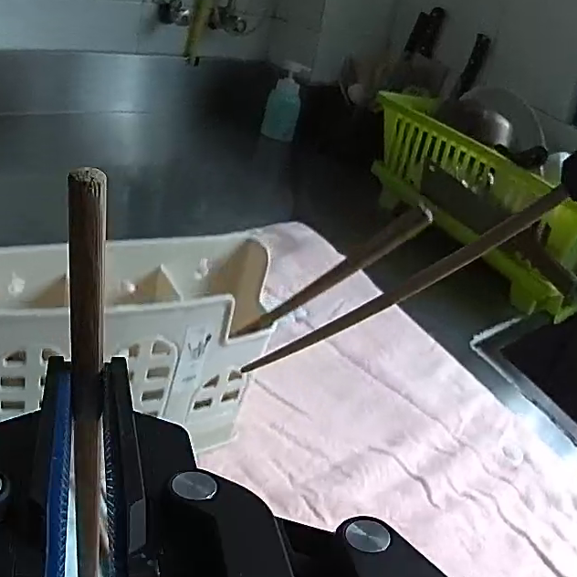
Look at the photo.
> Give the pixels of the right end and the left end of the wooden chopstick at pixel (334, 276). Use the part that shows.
(429, 210) and (234, 339)
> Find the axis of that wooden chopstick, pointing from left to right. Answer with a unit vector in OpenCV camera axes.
[0.75, -0.48, -0.46]
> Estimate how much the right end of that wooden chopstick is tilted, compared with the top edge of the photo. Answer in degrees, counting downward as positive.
-33
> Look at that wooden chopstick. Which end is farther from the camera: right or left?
left
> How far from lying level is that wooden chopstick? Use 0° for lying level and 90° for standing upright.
56°
